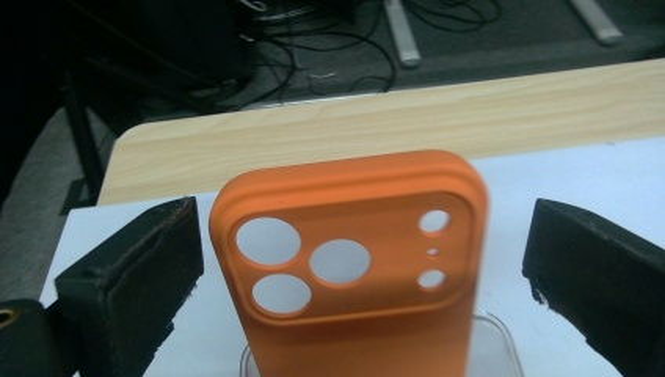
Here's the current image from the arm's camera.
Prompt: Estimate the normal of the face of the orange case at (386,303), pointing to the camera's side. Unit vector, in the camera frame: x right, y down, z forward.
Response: (0.05, 0.47, -0.88)

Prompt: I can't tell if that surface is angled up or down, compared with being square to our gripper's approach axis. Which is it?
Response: down

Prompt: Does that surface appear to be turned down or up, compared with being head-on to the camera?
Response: down

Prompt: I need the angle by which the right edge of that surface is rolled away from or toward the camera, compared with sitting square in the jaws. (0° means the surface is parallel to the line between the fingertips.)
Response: 3 degrees away

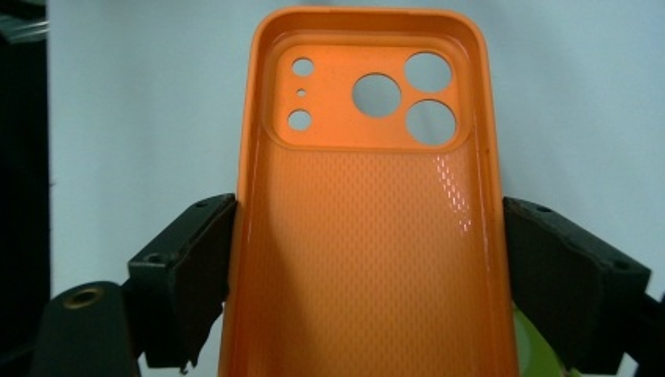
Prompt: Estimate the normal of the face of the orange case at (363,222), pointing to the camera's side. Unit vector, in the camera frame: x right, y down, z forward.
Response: (-0.02, -0.21, -0.98)

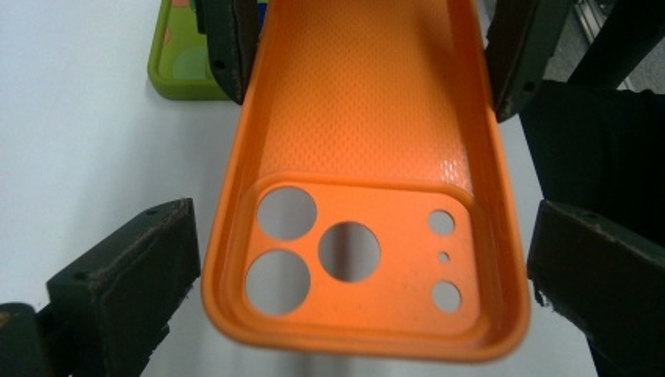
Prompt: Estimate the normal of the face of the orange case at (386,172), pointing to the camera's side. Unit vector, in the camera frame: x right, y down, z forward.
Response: (0.04, -0.43, -0.90)

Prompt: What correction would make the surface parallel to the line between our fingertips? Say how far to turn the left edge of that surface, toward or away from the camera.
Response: turn it 2 degrees away from the camera

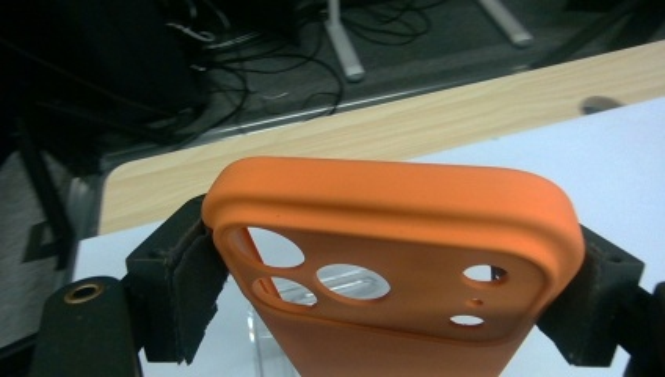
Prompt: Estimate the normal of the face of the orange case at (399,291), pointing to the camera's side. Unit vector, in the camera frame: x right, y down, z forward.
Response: (-0.20, 0.68, -0.70)

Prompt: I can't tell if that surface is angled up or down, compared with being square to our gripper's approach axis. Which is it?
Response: down

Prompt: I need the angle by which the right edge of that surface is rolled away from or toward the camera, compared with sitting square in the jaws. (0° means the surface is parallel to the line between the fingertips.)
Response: 12 degrees toward

